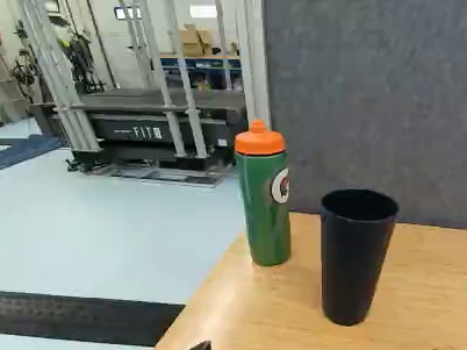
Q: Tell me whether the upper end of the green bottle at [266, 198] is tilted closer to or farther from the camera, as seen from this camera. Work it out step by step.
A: Ends: upper [258, 120]; lower [272, 265]
Axis, lower to upper (right, down, forward): x=-0.11, y=-0.95, z=-0.30
Result: closer
